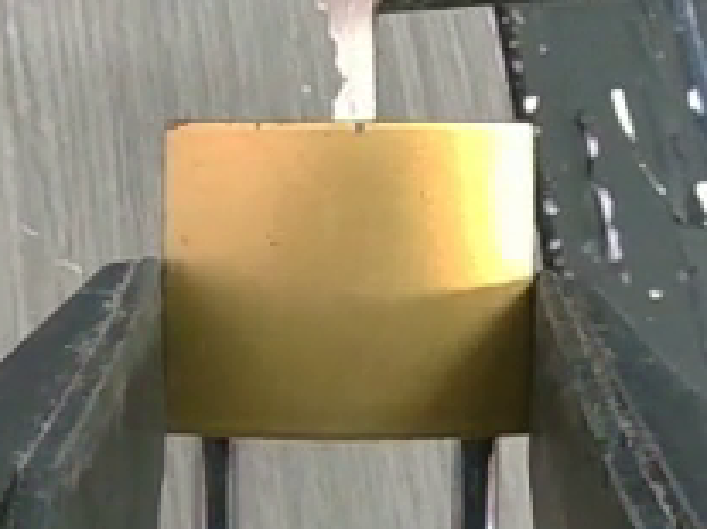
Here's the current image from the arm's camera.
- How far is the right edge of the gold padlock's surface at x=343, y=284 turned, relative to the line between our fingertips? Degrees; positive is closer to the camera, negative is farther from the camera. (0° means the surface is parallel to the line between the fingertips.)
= 0
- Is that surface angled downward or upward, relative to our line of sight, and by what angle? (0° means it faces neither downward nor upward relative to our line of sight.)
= 9 deg down
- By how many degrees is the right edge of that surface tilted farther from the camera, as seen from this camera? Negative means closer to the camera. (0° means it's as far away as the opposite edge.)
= 0
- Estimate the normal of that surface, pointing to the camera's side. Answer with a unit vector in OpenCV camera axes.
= (0.00, 0.14, -0.99)
